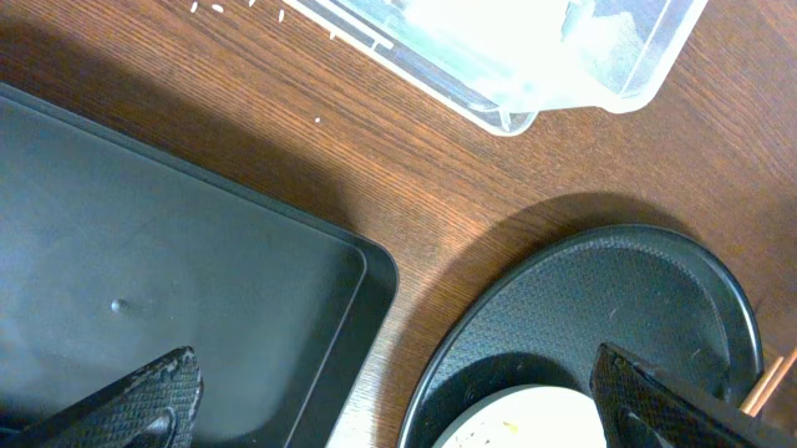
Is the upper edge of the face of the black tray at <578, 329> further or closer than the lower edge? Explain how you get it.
Normal (right, down, forward): (0.29, 0.13, -0.95)
Result: closer
